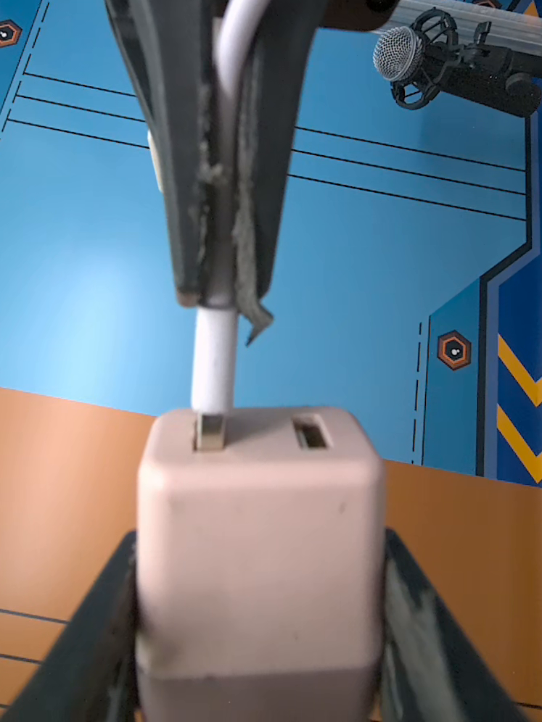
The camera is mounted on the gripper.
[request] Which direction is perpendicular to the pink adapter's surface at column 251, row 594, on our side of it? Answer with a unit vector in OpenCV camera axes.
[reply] (0.09, 0.20, -0.98)
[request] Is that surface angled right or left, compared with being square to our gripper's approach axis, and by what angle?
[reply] 5° right.
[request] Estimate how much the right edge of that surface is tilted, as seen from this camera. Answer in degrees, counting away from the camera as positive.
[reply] 4
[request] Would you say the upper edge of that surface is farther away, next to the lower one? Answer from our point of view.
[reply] No.
